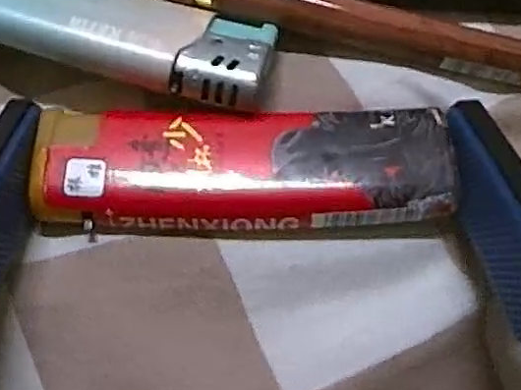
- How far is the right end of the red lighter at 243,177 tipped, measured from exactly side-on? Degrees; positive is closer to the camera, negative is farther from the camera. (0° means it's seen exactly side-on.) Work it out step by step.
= Ends: right 457,166; left 28,169
Axis, left to right (right, down, forward): x=1.00, y=-0.01, z=0.06
Result: -2
